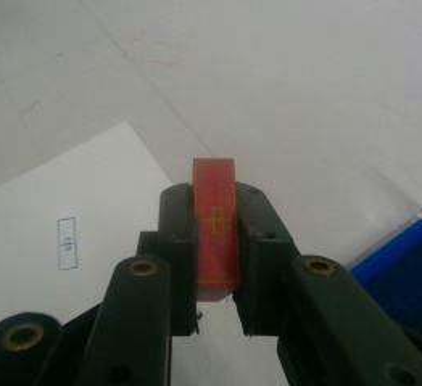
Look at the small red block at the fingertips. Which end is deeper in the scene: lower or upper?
the upper end

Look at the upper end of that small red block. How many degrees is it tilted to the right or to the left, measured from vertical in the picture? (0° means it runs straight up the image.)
to the left by 2 deg

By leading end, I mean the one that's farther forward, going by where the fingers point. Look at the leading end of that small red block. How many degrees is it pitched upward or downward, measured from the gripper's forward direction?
upward by 48 deg

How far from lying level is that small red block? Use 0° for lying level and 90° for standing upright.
7 deg

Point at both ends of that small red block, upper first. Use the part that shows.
(214, 157) and (218, 300)

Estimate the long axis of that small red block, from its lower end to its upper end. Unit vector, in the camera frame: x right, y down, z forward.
(-0.02, -0.91, 0.40)

